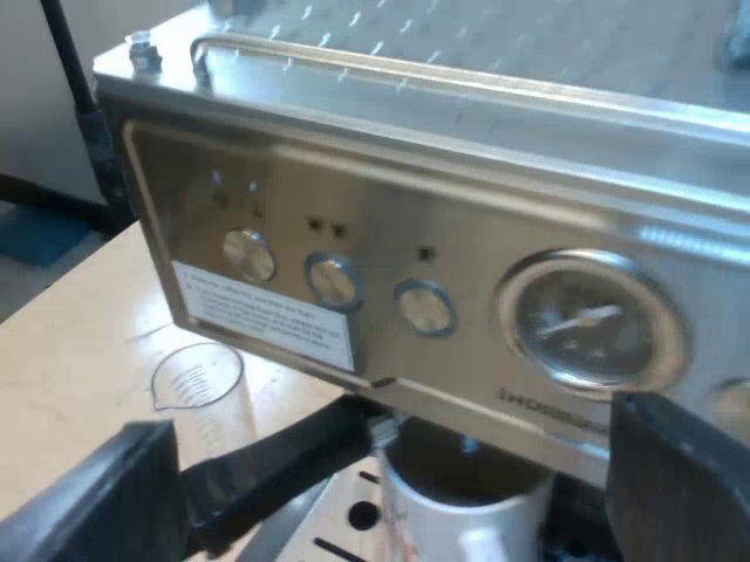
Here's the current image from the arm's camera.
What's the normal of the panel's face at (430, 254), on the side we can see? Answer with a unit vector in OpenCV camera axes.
x=-0.46, y=0.56, z=-0.69
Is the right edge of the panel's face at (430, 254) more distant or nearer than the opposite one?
Nearer.
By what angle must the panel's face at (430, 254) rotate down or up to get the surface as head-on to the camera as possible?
Turn it 36° up.
